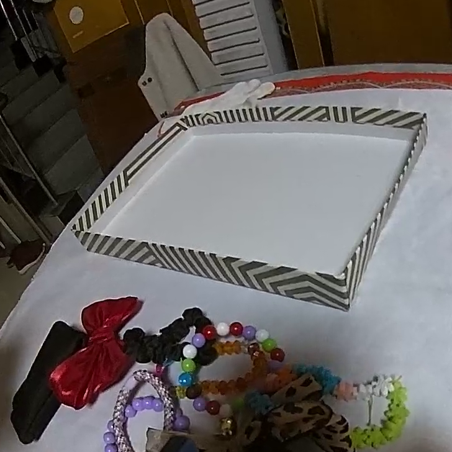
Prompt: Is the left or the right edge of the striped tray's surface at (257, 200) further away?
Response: Left

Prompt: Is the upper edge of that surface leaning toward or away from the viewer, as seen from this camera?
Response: Away

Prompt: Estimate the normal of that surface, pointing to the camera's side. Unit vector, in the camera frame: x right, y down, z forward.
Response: x=-0.37, y=-0.71, z=-0.59

